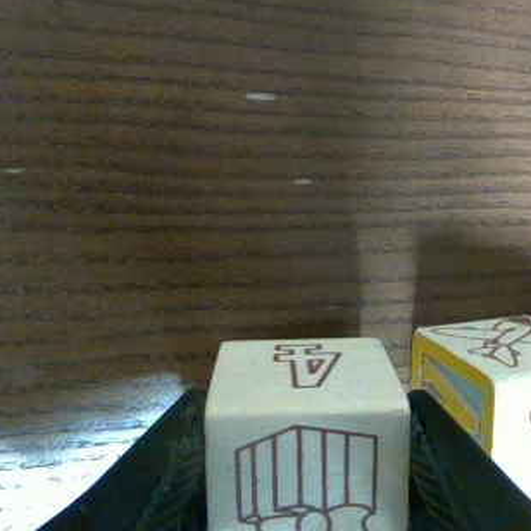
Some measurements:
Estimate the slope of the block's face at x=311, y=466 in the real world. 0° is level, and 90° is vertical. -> 14°.
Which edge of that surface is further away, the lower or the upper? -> The lower edge.
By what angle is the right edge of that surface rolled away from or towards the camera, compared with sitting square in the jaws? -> 5° away from the camera.
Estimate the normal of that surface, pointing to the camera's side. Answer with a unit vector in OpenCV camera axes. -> x=0.01, y=0.27, z=-0.96
